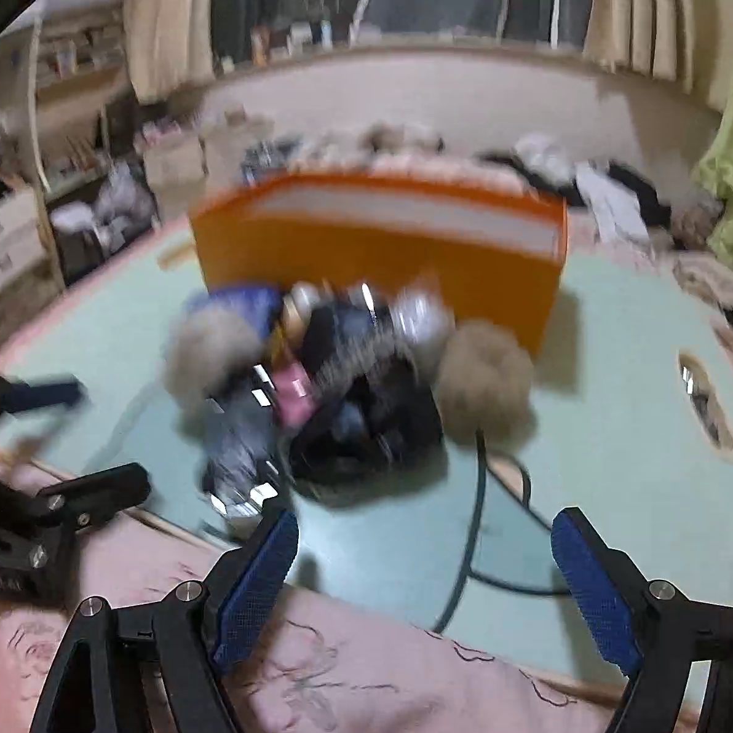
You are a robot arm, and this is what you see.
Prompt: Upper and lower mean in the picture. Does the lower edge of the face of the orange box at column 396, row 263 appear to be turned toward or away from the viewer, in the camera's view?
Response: Away.

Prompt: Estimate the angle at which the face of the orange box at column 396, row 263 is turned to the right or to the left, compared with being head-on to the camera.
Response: 25 degrees left.

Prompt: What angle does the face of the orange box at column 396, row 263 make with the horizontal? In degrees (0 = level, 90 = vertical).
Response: 88 degrees.

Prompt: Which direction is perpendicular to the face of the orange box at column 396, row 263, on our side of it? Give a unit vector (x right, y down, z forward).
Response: [-0.45, 0.56, -0.70]

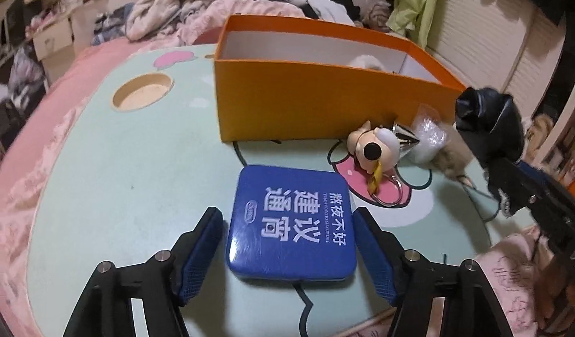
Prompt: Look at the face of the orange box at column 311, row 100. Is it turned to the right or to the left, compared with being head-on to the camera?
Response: Right.

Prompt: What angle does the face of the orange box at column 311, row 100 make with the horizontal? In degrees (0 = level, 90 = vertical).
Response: 89 degrees.

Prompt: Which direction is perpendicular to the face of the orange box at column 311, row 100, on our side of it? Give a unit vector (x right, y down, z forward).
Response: [0.13, 0.79, -0.60]

